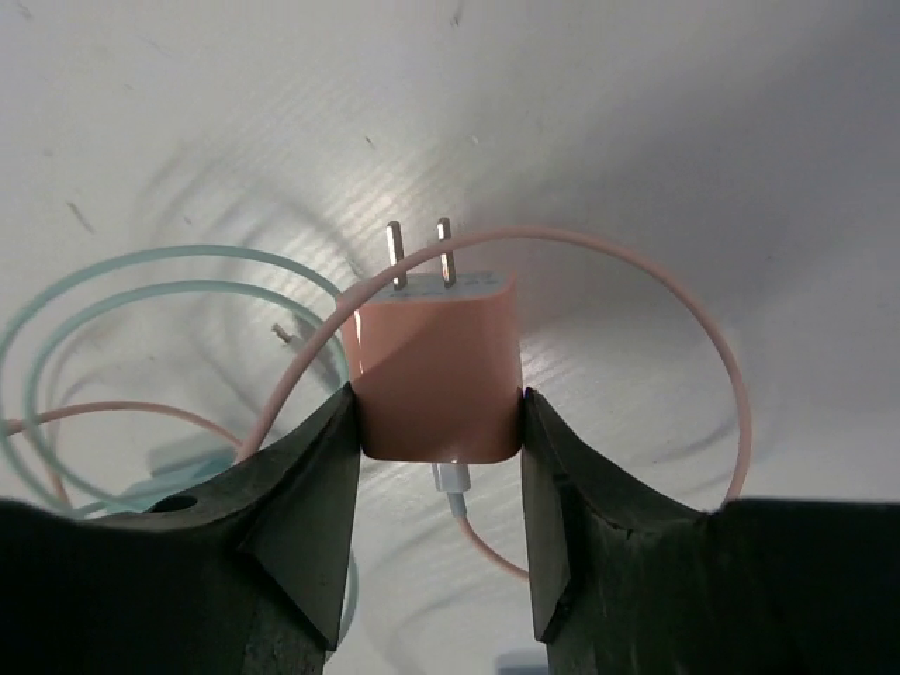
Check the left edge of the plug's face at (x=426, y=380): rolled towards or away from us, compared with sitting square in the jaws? away
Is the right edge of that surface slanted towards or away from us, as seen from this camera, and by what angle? towards by 14 degrees
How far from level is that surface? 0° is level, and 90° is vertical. 5 degrees
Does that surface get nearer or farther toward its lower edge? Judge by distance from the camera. farther
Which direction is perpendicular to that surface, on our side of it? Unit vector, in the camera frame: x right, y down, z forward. (-0.18, 0.31, -0.93)
